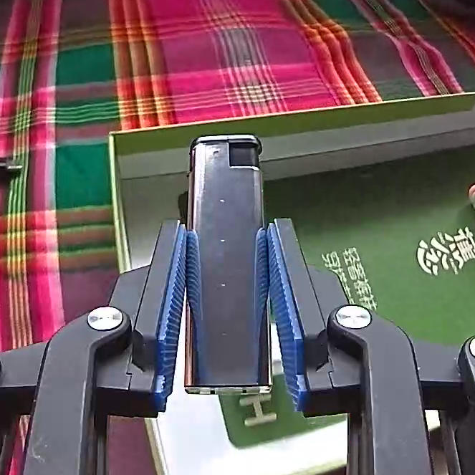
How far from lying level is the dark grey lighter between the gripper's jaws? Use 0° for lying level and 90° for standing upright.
7°

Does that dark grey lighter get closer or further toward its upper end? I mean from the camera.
further

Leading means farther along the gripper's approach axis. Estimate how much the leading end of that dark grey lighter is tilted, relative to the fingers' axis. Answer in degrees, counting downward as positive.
-40

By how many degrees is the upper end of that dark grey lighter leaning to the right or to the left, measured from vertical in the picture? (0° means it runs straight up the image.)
1° left

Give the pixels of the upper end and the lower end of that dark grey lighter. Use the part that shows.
(224, 135) and (230, 393)

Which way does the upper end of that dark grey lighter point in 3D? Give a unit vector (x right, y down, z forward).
(-0.03, -0.94, 0.33)

